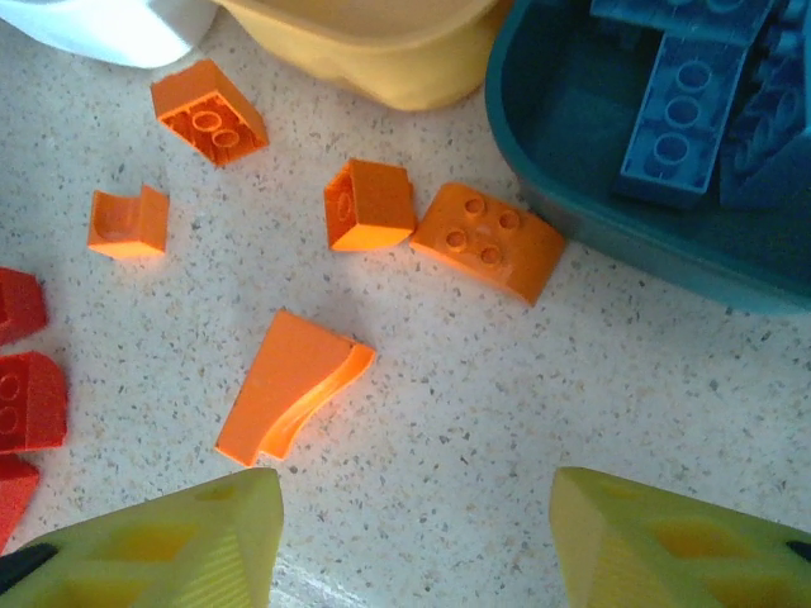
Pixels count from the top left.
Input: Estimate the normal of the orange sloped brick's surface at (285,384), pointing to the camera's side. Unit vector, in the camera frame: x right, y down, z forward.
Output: [-0.24, -0.20, -0.95]
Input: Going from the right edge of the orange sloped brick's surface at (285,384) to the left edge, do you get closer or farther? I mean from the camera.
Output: farther
